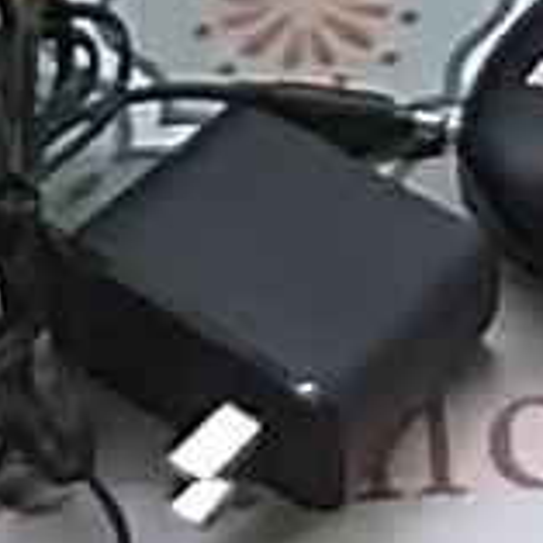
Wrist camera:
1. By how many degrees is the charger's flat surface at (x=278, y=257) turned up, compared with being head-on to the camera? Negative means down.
41
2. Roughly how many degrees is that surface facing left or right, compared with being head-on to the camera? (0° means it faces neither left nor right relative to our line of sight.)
Right by 2°.
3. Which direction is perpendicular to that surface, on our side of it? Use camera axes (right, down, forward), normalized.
(0.03, -0.65, -0.76)
